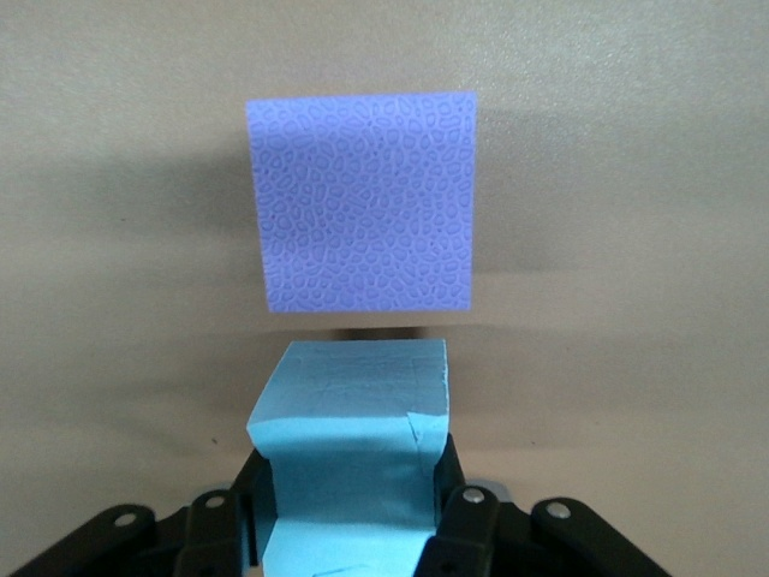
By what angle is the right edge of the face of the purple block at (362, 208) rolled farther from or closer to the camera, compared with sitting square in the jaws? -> 5 deg closer to the camera
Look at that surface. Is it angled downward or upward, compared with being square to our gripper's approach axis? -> downward
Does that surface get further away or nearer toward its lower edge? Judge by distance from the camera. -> further away
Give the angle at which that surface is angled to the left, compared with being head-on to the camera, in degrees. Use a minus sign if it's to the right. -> 7
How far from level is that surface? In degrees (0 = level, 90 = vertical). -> 1 deg
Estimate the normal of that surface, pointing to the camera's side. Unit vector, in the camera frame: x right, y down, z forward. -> (-0.08, 0.31, -0.95)
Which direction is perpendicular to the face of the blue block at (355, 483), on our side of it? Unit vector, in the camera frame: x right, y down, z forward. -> (-0.04, 0.23, -0.97)
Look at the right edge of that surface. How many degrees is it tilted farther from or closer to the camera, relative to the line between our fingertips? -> 3 deg closer to the camera
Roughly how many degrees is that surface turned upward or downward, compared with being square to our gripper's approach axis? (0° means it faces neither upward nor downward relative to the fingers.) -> 7 deg downward
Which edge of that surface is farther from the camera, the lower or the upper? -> the lower edge
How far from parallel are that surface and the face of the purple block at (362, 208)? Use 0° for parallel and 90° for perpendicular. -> 5 deg
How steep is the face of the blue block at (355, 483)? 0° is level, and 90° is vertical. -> 5 deg
